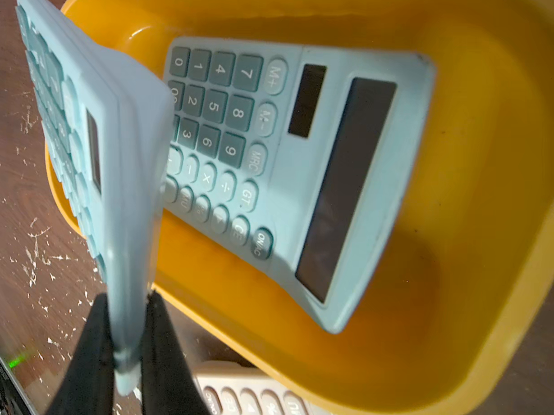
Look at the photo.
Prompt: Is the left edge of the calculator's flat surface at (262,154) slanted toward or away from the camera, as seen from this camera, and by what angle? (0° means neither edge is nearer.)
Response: away by 27°

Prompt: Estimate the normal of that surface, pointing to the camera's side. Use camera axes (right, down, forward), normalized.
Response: [-0.43, 0.22, -0.87]

